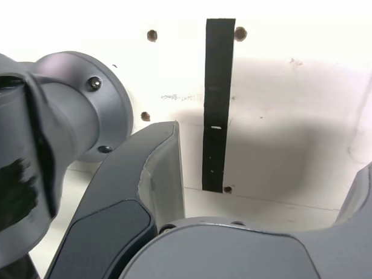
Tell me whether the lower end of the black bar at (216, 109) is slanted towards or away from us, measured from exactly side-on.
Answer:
away from us
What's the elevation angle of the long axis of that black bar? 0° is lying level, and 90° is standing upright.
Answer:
0°
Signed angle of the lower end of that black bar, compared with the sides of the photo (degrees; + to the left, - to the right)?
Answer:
4
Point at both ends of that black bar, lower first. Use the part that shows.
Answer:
(211, 191) and (222, 19)
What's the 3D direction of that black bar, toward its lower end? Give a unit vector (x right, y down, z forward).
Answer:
(0.00, 0.89, 0.46)
